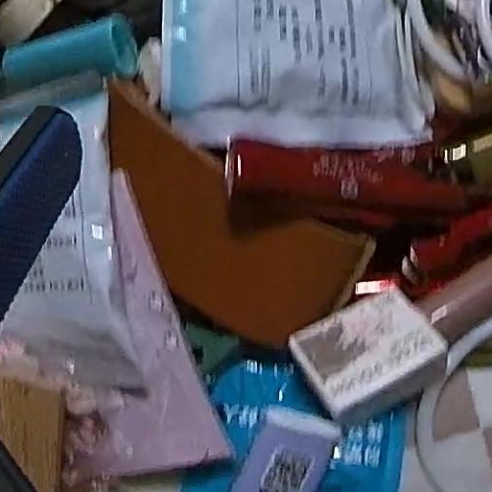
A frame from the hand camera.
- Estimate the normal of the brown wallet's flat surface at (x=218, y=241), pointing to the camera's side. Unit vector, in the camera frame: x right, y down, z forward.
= x=-0.08, y=0.21, z=-0.97
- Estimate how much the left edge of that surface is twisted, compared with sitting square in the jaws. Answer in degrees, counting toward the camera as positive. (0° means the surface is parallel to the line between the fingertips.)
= 2
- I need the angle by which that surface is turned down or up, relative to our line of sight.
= Down by 12 degrees
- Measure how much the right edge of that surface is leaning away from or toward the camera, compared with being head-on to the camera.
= Toward by 7 degrees
